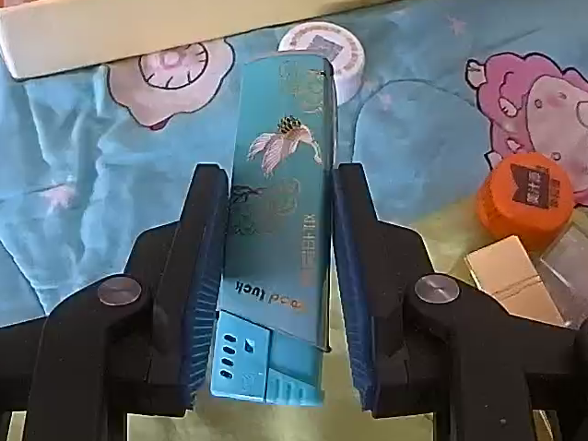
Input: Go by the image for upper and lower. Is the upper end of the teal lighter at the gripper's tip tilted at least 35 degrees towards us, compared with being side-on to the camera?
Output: No.
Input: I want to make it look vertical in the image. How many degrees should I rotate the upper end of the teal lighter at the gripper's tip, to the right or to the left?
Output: Turn it 5 degrees to the left.
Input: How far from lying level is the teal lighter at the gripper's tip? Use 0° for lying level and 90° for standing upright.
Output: 12 degrees.
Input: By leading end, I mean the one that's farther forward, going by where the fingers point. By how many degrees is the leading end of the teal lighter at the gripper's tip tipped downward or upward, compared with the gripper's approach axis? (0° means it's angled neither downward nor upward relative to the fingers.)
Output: 41 degrees upward.
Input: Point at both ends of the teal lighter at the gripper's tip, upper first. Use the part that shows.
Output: <290, 52> and <262, 403>
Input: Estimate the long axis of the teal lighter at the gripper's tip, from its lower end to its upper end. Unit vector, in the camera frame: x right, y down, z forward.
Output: (0.06, -0.96, 0.26)
